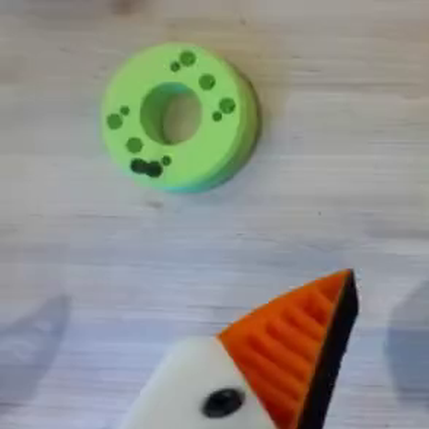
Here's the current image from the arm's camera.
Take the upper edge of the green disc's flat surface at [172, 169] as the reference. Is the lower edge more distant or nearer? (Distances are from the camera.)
nearer
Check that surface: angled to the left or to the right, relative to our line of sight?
to the left
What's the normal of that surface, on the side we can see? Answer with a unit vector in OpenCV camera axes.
x=-0.47, y=-0.10, z=-0.88
